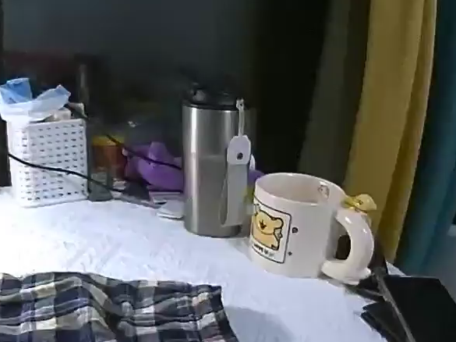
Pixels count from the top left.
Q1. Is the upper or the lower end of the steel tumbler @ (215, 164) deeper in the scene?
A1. lower

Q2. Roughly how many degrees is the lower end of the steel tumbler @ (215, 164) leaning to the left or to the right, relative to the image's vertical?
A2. 0°

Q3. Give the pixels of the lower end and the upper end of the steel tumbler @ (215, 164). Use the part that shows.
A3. (214, 237) and (213, 90)

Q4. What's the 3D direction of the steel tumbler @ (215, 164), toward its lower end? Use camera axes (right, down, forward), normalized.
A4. [-0.01, 0.96, 0.29]

